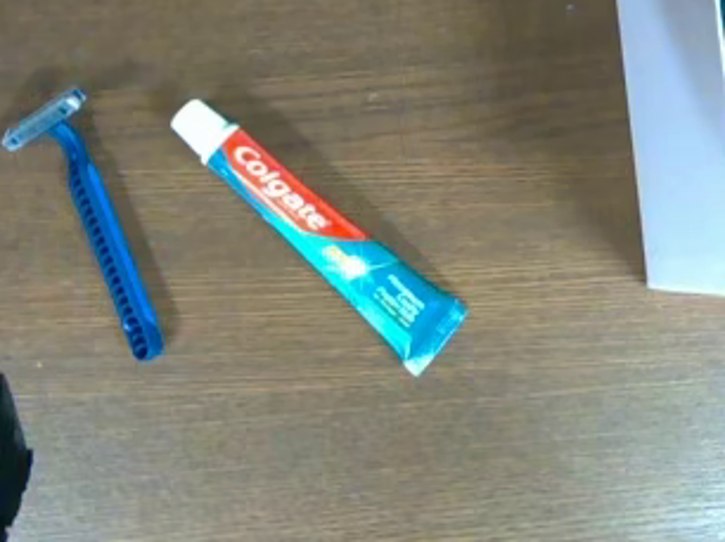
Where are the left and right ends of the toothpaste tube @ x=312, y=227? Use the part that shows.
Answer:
x=182, y=107 and x=442, y=346
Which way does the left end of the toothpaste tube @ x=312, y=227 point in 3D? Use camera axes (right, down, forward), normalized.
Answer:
[-0.74, -0.67, -0.10]
